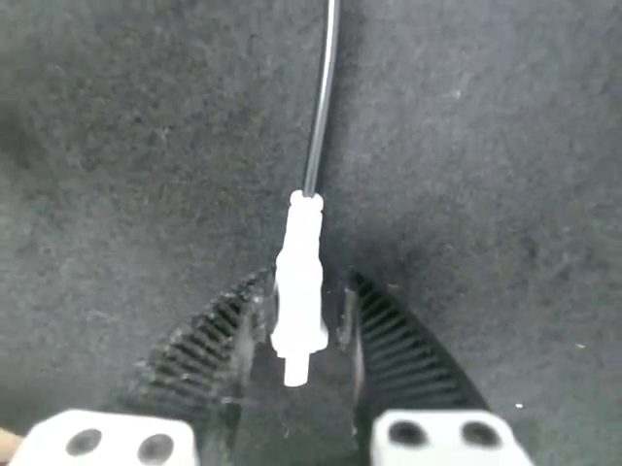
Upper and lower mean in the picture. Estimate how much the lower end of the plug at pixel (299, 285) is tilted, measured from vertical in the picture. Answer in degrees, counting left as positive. 2
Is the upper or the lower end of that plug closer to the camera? the upper end
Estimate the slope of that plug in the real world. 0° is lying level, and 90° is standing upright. 20 deg
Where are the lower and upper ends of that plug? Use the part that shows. (296, 387) and (303, 190)
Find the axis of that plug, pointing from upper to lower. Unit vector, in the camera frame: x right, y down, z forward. x=-0.04, y=0.99, z=0.12
